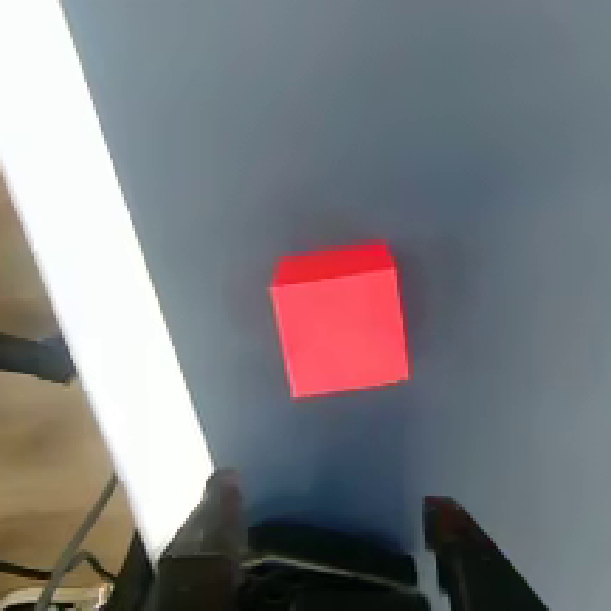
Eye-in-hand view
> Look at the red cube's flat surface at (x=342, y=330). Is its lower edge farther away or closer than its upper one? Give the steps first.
Normal (right, down, forward): [-0.06, 0.14, -0.99]
Result: farther away
